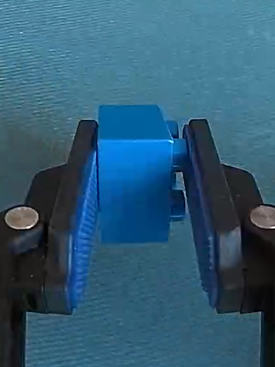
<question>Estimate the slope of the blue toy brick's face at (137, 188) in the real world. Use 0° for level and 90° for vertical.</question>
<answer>47°</answer>
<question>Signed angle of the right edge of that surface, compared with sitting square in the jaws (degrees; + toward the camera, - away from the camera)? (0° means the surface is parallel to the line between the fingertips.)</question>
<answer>1</answer>
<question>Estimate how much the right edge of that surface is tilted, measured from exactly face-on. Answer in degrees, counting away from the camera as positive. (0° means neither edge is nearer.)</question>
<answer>0</answer>
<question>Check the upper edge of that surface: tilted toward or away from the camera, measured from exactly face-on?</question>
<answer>toward</answer>
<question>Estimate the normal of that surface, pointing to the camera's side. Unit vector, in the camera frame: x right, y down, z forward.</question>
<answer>x=0.00, y=0.36, z=-0.93</answer>
